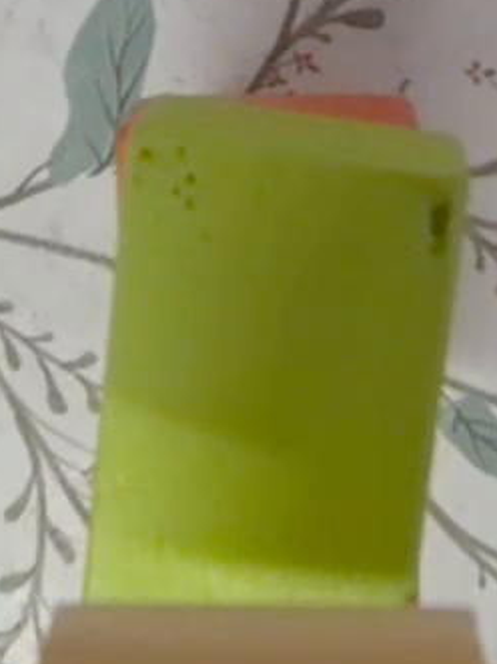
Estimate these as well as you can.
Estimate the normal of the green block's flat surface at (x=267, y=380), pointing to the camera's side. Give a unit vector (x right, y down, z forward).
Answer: [-0.11, 0.34, -0.93]
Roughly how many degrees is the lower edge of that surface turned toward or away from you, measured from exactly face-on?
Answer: 22° away
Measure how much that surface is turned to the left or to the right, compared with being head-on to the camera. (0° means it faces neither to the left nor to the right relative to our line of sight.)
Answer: 6° left
